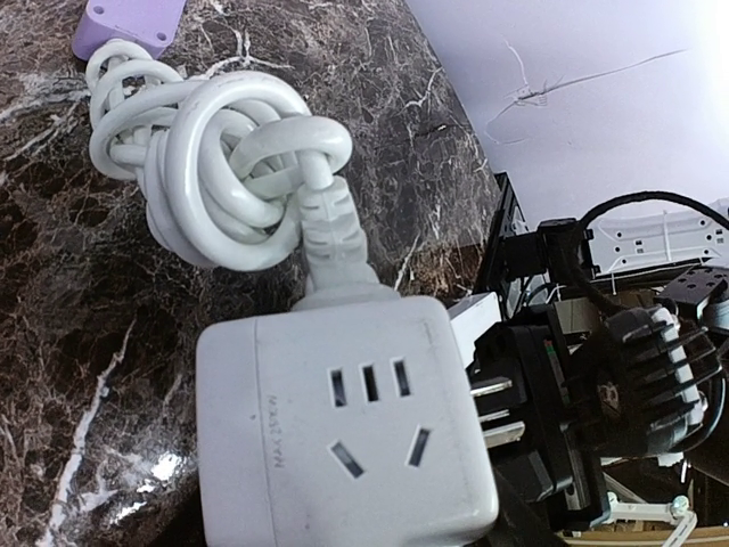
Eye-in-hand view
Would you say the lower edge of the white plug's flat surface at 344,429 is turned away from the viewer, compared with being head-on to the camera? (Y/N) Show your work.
Normal (right, down, forward): [0.04, -0.58, -0.82]
Result: N
